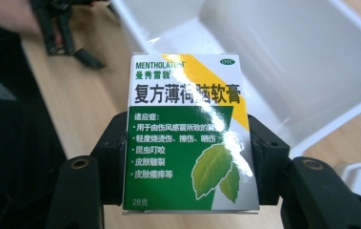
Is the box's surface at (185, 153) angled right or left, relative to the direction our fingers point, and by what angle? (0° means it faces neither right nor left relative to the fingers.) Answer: 2° left
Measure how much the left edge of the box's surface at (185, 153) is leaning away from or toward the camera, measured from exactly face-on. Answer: 5° toward
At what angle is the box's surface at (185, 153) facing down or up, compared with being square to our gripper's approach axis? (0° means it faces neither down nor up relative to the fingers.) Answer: 38° up
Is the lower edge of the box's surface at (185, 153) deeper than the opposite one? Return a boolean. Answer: False
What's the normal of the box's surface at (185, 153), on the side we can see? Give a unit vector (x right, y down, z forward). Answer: (0.06, -0.33, -0.94)
